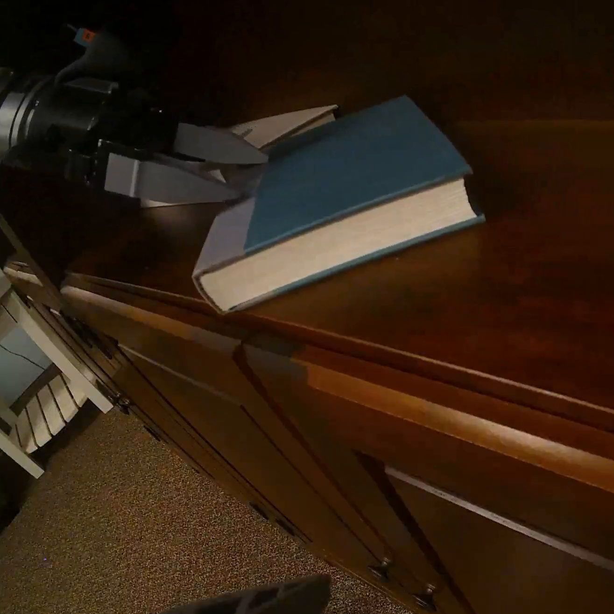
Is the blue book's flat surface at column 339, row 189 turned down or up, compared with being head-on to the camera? Up
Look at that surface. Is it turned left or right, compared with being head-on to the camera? Left
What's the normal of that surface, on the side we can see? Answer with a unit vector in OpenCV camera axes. x=-0.43, y=-0.78, z=-0.46
